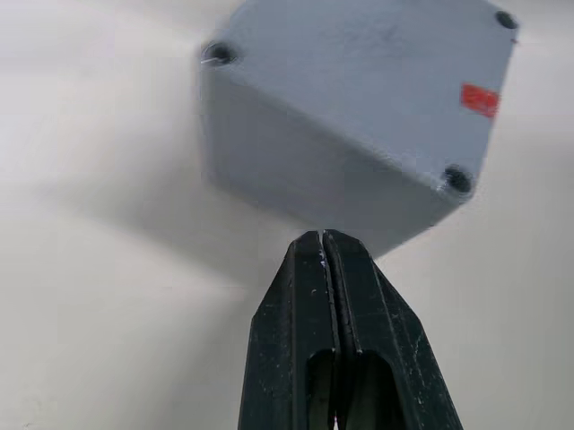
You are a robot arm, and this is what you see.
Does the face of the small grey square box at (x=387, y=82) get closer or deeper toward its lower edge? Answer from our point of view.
Closer
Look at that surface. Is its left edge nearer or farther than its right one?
Nearer
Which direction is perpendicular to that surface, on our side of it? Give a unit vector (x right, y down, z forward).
(0.23, -0.41, -0.88)
